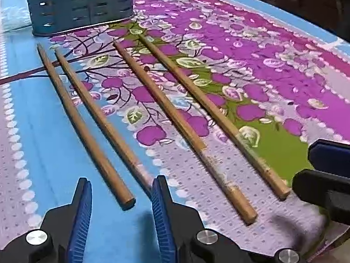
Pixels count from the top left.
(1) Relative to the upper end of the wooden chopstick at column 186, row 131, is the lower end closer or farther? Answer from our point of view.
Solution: Closer.
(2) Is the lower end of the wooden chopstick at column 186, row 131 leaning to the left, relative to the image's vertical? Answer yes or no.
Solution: No.
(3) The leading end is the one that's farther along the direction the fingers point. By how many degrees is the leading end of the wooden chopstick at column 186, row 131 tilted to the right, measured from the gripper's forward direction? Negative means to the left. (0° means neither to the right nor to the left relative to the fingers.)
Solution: -19
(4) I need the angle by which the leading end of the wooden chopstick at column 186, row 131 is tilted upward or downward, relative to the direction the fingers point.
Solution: 21° up.
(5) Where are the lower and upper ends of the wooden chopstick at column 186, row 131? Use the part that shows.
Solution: column 252, row 222 and column 115, row 41
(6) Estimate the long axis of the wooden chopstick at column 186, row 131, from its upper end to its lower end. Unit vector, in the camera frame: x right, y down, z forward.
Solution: [0.45, 0.62, -0.65]
